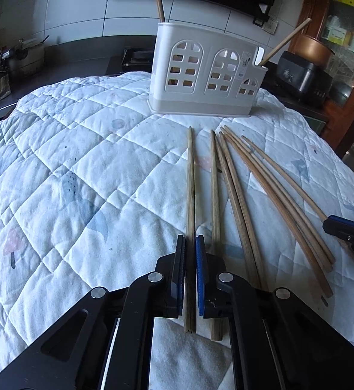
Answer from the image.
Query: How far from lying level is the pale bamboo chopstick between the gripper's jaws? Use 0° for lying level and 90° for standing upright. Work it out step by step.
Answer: Ends: upper (190, 127); lower (190, 332)
Axis, lower to upper (right, down, forward): [0.05, -0.76, 0.65]
Up: [0.14, -0.63, -0.77]
Result: 1 deg
